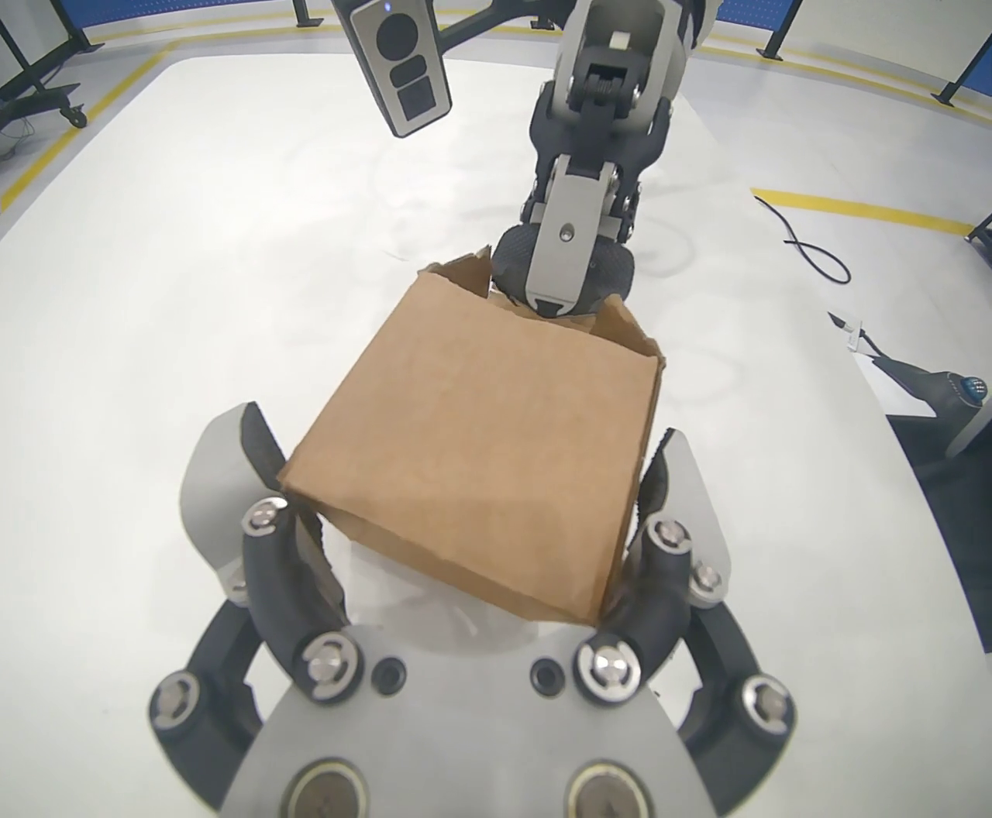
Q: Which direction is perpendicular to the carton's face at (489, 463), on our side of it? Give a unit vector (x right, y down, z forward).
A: [0.10, -0.45, -0.89]
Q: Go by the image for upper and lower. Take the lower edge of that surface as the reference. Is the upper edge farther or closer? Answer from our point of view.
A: farther
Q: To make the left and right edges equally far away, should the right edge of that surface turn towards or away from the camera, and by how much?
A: turn it towards the camera by 5°
